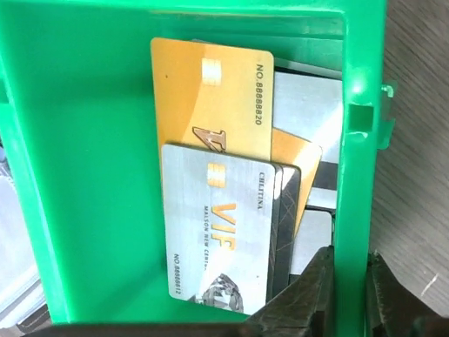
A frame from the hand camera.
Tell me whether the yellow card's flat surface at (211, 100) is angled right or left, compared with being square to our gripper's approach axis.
Left
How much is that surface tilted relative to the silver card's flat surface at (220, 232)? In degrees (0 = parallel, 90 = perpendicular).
1°
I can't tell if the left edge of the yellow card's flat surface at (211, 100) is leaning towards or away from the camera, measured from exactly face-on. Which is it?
Away
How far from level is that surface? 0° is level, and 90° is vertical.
0°
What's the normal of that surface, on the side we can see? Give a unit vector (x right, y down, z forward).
x=-0.43, y=0.24, z=-0.87
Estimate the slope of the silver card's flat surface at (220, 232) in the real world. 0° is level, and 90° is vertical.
1°
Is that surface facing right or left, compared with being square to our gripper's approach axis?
Left
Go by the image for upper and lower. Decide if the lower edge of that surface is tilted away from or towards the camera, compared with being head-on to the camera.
Away
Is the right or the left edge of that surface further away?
Left
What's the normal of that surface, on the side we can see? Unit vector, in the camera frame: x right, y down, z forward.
x=-0.43, y=0.23, z=-0.87
